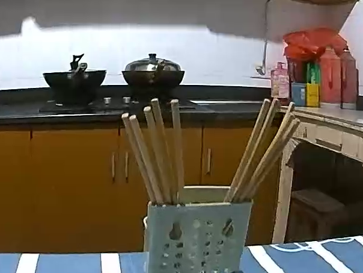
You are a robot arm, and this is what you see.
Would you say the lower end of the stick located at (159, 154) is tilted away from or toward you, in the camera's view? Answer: Away from me.
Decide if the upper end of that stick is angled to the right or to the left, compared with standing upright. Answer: To the left.
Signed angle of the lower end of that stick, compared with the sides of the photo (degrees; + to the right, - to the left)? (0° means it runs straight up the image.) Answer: 12
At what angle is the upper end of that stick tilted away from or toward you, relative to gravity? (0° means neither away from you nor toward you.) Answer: Toward me by 30 degrees.
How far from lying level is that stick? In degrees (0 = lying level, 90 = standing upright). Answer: 58 degrees.
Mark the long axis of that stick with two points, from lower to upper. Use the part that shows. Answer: (168, 203) and (148, 106)
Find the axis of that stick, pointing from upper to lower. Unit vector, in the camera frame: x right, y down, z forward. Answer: [0.12, 0.77, 0.62]
